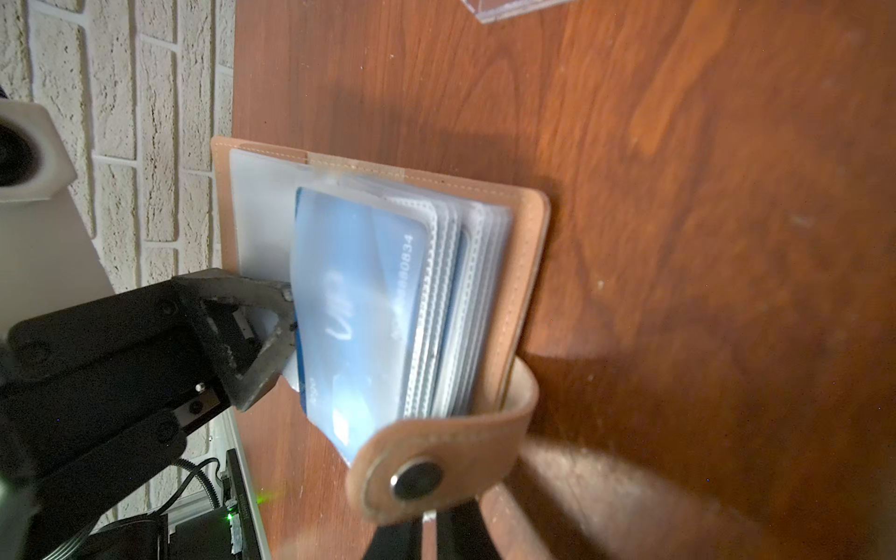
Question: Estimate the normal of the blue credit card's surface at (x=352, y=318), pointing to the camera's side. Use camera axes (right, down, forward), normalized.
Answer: x=-0.67, y=0.11, z=-0.74

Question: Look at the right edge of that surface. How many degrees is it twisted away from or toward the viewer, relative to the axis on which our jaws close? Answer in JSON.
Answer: {"direction": "toward", "degrees": 44}

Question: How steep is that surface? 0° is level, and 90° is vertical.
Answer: 7°

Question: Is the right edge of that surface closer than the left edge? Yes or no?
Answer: yes

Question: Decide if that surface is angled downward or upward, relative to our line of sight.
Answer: down

